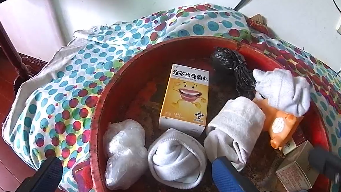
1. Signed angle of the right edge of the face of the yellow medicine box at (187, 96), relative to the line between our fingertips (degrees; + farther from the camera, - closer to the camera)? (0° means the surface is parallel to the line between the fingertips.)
-4
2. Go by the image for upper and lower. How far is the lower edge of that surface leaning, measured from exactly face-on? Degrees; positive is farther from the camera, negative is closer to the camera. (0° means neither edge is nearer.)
-38
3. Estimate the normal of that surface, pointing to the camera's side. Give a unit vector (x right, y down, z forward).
[0.10, -0.61, -0.79]
